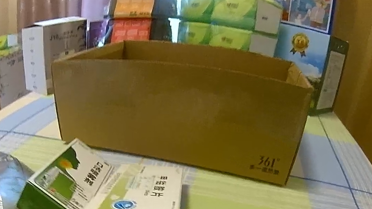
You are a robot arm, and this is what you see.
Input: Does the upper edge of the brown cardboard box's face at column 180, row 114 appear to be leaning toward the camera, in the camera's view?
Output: Yes
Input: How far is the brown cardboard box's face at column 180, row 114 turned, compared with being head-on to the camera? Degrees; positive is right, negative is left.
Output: -18
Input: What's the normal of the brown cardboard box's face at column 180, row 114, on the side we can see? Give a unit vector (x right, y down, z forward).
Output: (-0.27, 0.32, -0.91)
